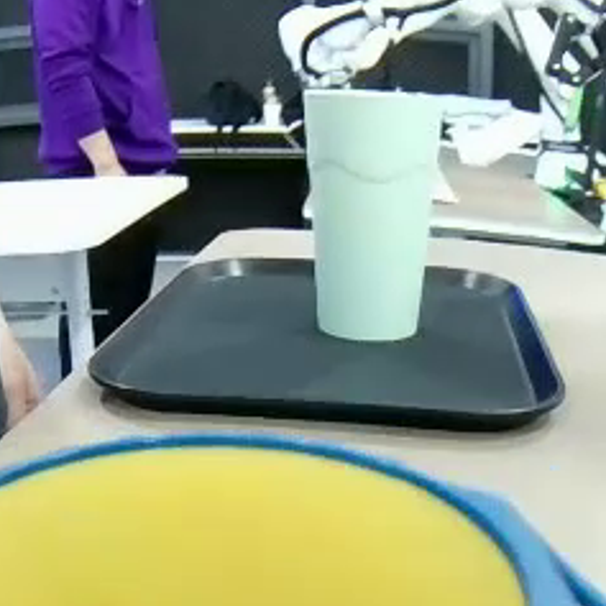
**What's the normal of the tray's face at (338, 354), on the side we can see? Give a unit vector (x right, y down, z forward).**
[0.04, -0.97, -0.24]

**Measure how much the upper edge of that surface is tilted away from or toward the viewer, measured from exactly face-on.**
73 degrees away

